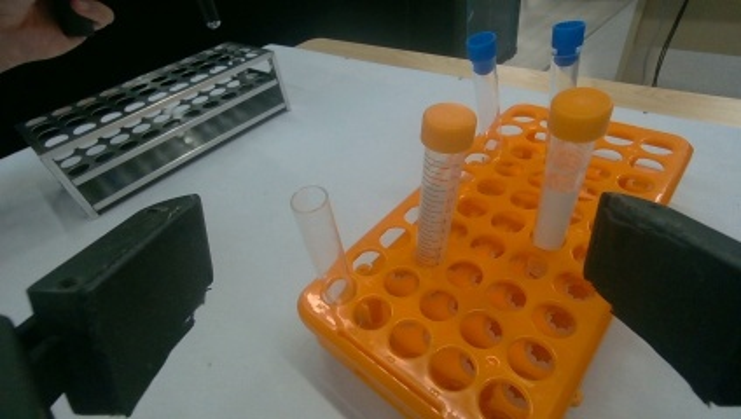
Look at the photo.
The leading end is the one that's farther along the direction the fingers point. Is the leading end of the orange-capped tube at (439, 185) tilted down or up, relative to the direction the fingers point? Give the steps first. Ends: lower (427, 265); upper (452, 103)
Axis, upper to lower (right, down, forward): x=0.01, y=0.71, z=0.71
Fingers: x=-0.01, y=-0.31, z=0.95
Result: down
